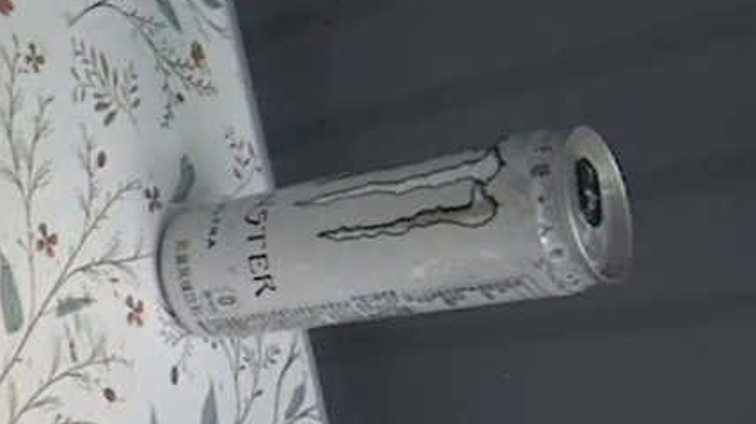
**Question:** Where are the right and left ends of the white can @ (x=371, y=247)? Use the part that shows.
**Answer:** (x=627, y=199) and (x=159, y=286)

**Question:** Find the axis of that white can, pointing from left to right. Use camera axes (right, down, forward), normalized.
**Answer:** (0.91, -0.20, -0.37)

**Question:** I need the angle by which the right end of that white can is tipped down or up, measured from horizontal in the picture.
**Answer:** up by 11 degrees

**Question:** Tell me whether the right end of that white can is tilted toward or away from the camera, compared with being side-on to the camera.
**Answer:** toward the camera

